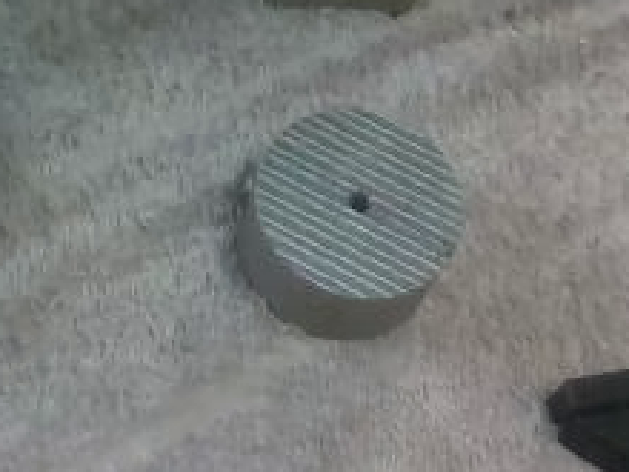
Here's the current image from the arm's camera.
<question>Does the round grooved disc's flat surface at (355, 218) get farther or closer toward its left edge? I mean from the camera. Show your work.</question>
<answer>Normal (right, down, forward): [0.18, -0.39, -0.90]
Result: Closer</answer>
